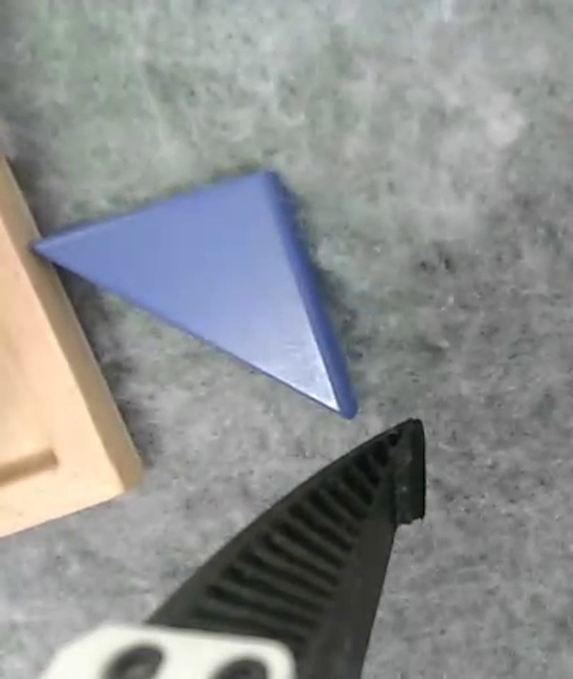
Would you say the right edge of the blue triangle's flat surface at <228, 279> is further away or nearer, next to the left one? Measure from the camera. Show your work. Normal (right, down, forward): [-0.24, 0.18, -0.95]
Result: Nearer.
